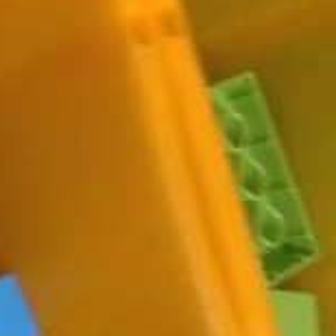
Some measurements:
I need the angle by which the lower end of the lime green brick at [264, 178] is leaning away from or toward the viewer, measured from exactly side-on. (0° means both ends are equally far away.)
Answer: 7 degrees away
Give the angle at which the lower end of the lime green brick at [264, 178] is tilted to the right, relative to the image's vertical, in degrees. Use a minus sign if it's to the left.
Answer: 18
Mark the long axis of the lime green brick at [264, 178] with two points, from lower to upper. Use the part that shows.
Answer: [297, 280] and [231, 78]
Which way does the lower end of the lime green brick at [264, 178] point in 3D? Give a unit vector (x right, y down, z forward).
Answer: [0.29, 0.95, 0.09]
